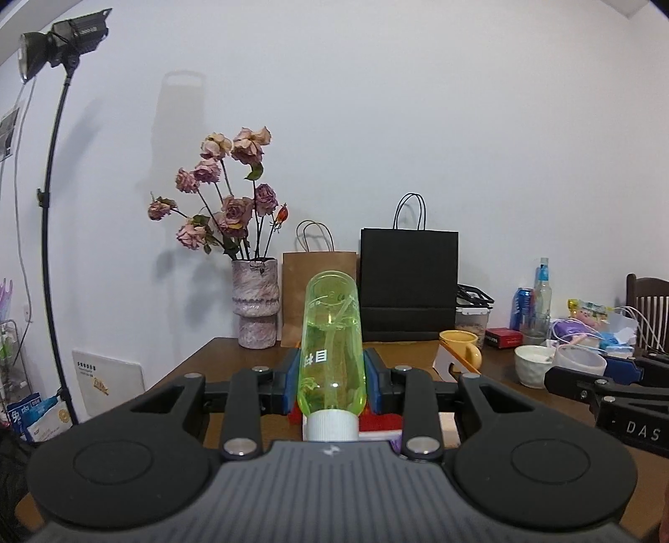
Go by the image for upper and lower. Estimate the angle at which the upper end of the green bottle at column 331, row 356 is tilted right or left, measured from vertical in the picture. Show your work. Ends: upper column 332, row 270; lower column 330, row 441
Result: 0 deg.
